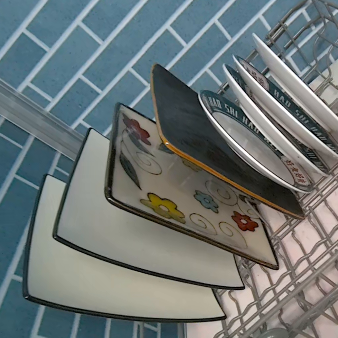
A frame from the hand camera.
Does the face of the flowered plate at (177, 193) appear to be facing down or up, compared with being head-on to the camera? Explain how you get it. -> Normal (right, down, forward): [0.51, -0.73, -0.46]
Result: Up
